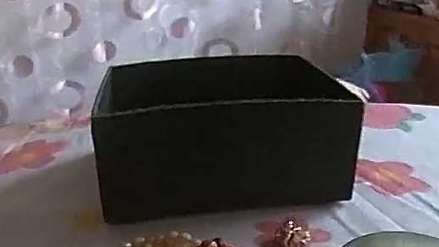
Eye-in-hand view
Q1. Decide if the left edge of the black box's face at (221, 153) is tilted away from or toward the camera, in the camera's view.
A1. Toward

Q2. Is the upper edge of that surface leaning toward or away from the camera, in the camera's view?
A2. Toward

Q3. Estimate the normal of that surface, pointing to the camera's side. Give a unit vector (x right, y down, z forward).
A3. (0.14, 0.31, -0.94)

